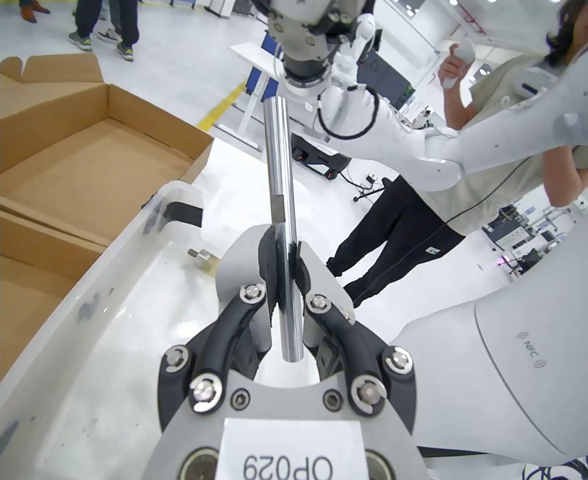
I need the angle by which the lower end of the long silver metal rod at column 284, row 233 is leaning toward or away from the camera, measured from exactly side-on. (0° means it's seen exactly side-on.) 5° away
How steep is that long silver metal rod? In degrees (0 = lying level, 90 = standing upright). 40°
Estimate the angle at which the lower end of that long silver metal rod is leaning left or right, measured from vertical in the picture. 4° right
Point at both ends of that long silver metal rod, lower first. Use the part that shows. column 294, row 362 and column 275, row 96
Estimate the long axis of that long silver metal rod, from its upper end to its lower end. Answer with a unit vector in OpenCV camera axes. [0.07, 0.99, 0.10]
